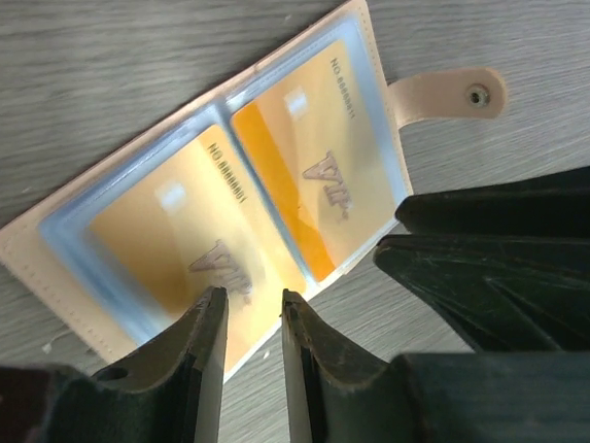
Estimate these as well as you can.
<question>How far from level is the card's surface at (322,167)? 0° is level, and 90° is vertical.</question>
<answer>2 deg</answer>
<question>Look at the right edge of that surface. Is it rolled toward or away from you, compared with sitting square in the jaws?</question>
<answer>Away from me</answer>
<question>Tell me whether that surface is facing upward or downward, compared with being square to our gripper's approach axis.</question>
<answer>Upward</answer>
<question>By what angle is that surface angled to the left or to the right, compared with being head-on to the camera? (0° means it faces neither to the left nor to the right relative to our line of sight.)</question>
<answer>To the right by 40 deg</answer>
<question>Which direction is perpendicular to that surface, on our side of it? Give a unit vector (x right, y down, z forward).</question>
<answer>x=0.59, y=0.20, z=-0.78</answer>
